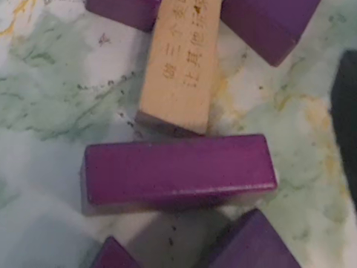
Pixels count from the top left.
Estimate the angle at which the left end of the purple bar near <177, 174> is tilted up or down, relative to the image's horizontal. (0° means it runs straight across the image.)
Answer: 3° down
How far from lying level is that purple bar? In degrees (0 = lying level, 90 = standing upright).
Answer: 3°
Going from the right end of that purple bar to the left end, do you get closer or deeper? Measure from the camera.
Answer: closer
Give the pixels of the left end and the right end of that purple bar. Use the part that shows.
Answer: <83, 180> and <274, 169>
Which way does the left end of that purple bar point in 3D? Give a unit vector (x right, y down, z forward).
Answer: [-0.98, 0.09, -0.18]
